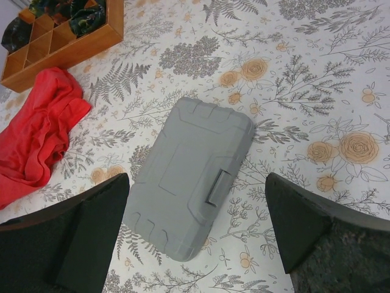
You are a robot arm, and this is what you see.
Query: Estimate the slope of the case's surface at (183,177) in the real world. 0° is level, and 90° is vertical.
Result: 0 degrees.
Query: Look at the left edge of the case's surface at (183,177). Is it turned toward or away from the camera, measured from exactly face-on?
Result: Away.
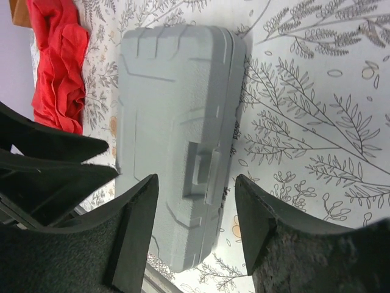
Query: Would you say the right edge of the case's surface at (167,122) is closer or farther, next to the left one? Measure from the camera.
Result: Closer.
